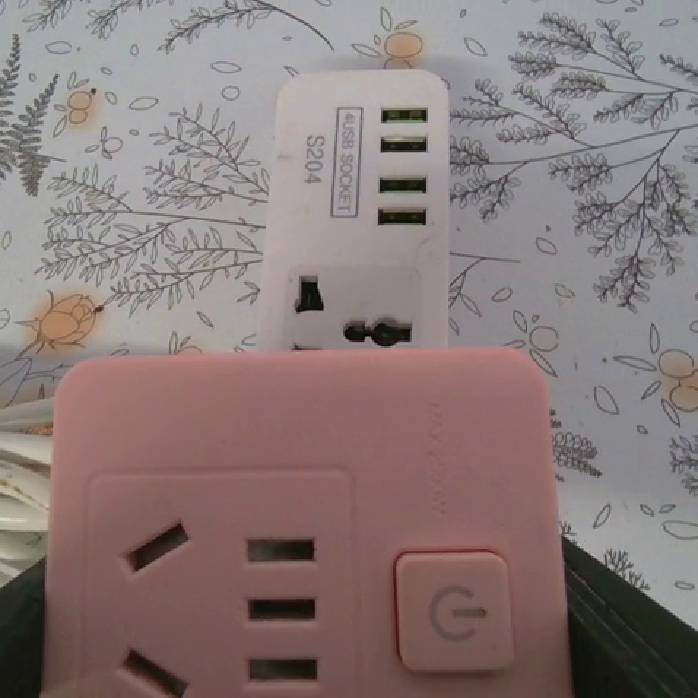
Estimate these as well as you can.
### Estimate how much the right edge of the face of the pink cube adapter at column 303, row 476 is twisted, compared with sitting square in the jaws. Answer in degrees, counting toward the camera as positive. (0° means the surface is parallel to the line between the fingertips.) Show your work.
Normal (right, down, forward): (0.03, -0.15, -0.99)
Line between the fingertips: (1.00, -0.01, 0.04)
Result: 0

